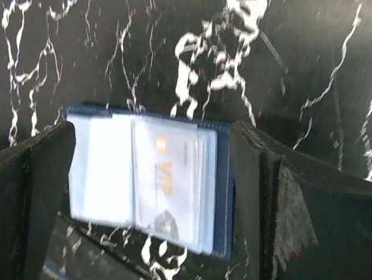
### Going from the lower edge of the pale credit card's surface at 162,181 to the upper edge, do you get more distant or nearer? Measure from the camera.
Nearer.

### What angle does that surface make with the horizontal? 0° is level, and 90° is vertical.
1°.

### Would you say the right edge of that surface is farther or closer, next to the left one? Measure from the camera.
Closer.

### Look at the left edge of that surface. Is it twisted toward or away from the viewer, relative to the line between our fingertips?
Away from the viewer.

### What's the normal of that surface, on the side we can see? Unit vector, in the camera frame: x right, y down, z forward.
x=-0.46, y=0.26, z=-0.85

